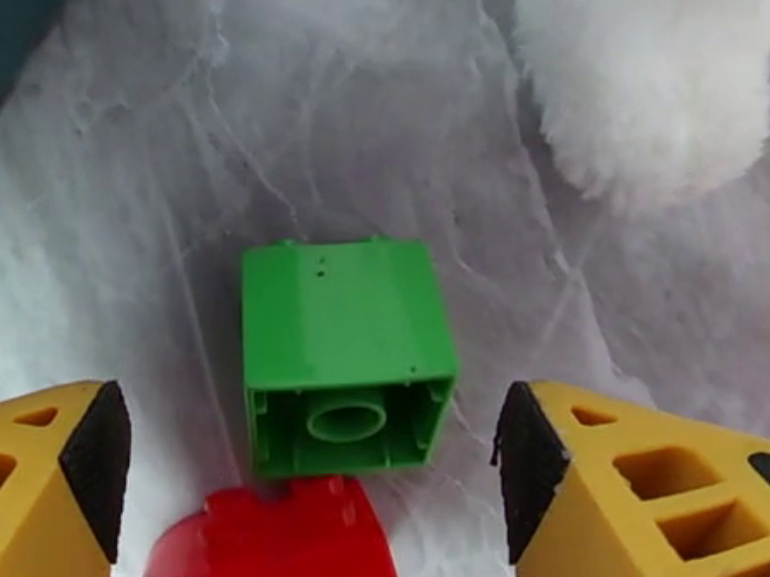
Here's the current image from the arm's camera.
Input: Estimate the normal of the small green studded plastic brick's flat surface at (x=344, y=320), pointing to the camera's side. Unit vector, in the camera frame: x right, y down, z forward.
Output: x=-0.01, y=-0.65, z=-0.76
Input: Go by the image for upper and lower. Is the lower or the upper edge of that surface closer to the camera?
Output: Lower.
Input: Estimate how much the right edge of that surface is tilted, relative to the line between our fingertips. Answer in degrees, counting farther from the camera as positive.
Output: -4
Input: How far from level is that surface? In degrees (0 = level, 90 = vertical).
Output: 47°.
